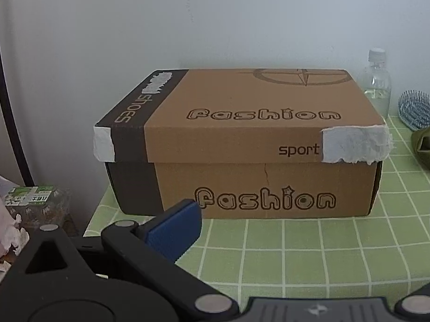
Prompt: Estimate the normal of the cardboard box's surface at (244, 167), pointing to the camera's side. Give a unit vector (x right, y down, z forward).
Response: [-0.14, 0.52, -0.84]

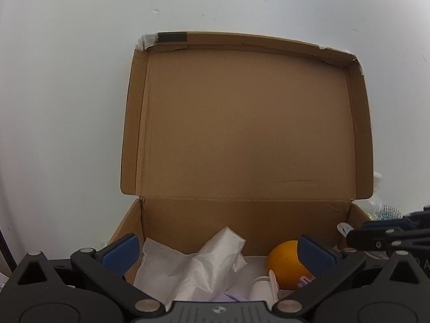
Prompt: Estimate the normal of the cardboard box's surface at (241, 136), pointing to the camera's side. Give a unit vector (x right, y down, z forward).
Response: [0.00, -0.11, -0.99]

